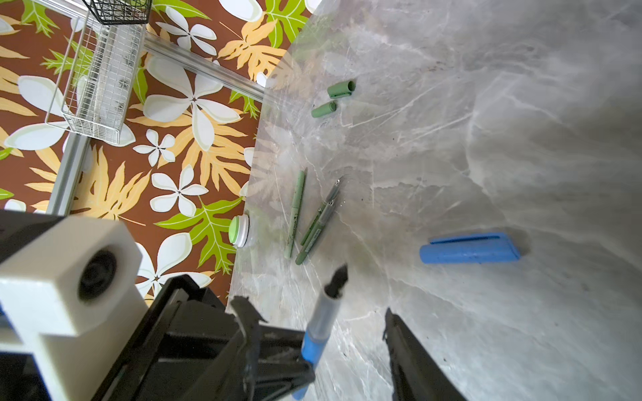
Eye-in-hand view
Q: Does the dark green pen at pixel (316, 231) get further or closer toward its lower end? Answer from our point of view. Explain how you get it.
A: Ends: lower (297, 264); upper (334, 200)
Axis, upper to lower (right, down, forward): [-0.46, 0.78, 0.42]
Result: further
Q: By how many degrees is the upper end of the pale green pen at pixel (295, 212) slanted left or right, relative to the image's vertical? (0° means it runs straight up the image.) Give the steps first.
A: Ends: upper (302, 167); lower (287, 258)
Result: right by 9 degrees
